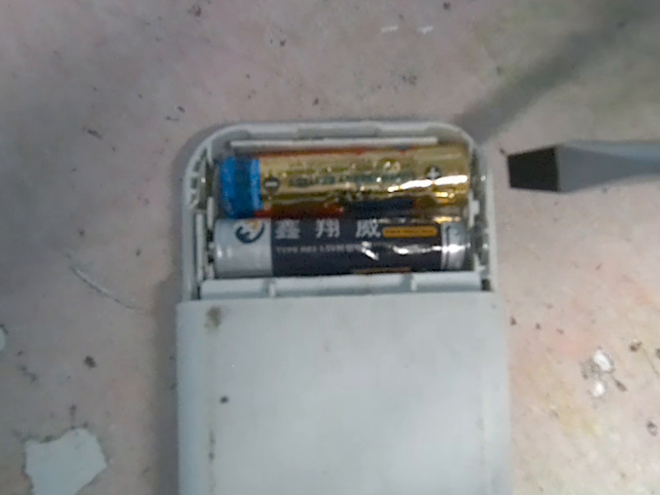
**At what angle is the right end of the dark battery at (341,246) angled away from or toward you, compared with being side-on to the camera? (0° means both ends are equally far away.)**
2 degrees away

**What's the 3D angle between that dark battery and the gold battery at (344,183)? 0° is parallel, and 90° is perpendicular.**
2 degrees

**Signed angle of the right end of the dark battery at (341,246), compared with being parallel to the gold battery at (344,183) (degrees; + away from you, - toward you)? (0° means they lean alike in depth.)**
0

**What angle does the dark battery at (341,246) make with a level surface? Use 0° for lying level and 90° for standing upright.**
0 degrees

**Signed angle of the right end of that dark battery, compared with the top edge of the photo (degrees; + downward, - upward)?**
0

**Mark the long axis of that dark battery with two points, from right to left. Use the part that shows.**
(468,246) and (212,248)

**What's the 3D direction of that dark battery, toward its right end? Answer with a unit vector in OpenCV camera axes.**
x=1.00, y=-0.01, z=0.02

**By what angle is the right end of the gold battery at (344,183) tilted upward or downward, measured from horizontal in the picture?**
2 degrees up

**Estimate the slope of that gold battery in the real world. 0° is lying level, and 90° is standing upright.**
0 degrees

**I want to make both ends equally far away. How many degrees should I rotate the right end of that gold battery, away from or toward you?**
turn it 3 degrees toward me

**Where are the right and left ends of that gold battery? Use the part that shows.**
(471,179) and (217,188)

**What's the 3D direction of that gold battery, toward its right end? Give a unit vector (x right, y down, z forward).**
x=1.00, y=-0.04, z=0.02

